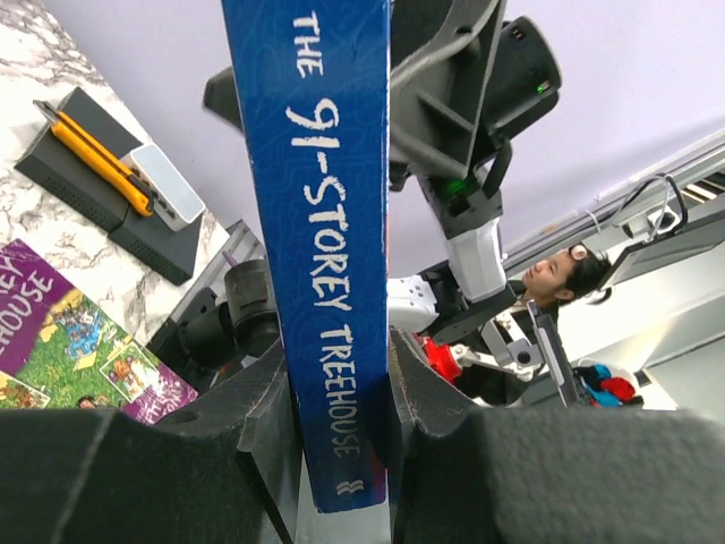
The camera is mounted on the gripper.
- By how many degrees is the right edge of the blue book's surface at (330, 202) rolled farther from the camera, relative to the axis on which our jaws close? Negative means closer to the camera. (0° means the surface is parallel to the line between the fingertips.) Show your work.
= Normal (right, down, forward): [0.10, 0.52, -0.85]
Line between the fingertips: [1.00, 0.00, -0.01]
Result: 6
